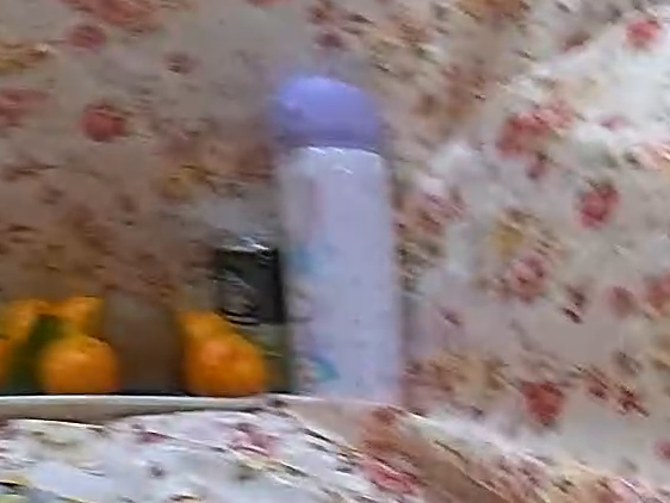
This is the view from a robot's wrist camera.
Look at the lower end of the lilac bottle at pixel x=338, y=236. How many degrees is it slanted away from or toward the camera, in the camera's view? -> 3 degrees toward
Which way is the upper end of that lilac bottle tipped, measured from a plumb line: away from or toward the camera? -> away
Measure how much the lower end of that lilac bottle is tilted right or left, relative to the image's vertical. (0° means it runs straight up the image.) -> 5 degrees right
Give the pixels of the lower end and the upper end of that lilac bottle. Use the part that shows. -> x=347, y=399 and x=318, y=76
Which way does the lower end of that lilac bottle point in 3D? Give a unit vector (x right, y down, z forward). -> (0.02, 1.00, -0.03)
